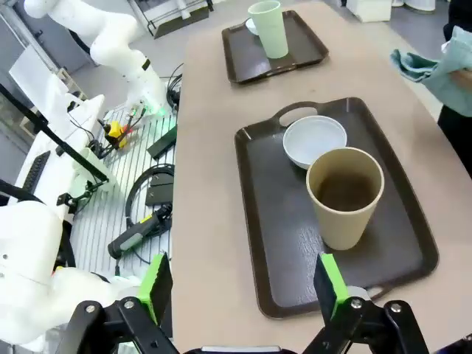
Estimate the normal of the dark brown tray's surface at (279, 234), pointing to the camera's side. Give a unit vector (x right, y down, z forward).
[-0.31, -0.54, -0.78]
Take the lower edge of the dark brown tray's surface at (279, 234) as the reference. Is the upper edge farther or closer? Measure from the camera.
farther
